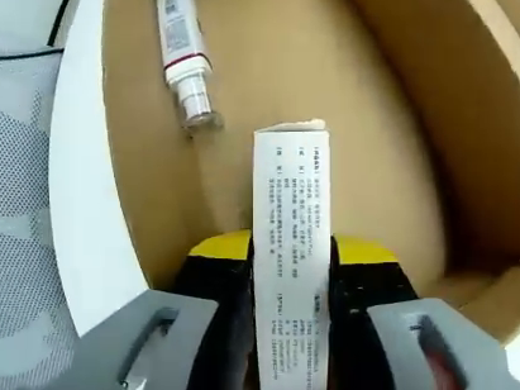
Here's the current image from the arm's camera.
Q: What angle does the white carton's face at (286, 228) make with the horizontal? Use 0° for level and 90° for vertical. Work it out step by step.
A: Normal (right, down, forward): (-0.15, -0.01, -0.99)
Up: (-0.16, 0.01, -0.99)
Result: 1°.
